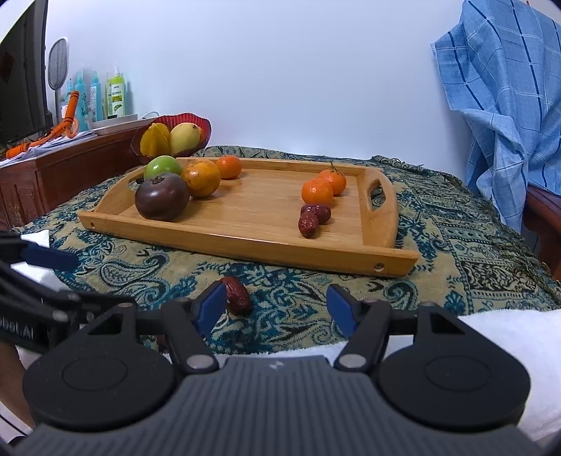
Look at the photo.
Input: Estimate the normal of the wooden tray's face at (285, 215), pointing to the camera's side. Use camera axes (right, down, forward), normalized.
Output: [-0.01, -0.88, -0.48]
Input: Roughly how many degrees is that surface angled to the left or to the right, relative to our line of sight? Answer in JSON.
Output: {"direction": "left", "degrees": 1}
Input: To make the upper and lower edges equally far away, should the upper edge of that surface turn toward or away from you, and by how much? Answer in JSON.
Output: {"turn": "toward", "degrees": 64}
